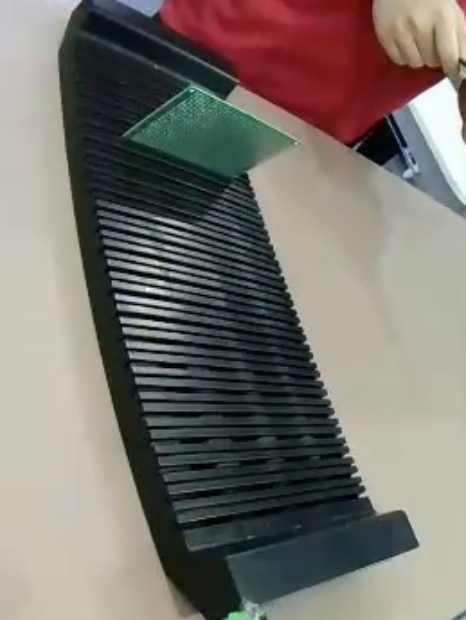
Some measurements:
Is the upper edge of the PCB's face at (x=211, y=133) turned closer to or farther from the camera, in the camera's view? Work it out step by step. Normal (right, down, forward): (0.17, 0.92, -0.34)
Result: closer
